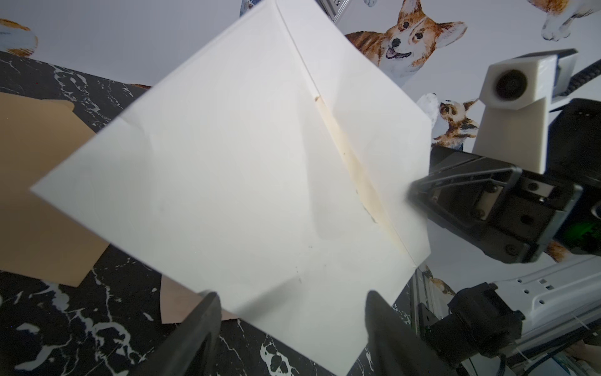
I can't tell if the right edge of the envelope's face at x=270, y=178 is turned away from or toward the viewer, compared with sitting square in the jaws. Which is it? away from the viewer
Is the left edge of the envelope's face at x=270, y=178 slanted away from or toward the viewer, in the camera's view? toward the viewer
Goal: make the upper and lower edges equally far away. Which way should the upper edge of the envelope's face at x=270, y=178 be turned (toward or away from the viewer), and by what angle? turn it away from the viewer by 7 degrees
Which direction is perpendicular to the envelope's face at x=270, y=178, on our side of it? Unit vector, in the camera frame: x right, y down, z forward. x=0.52, y=0.15, z=-0.84
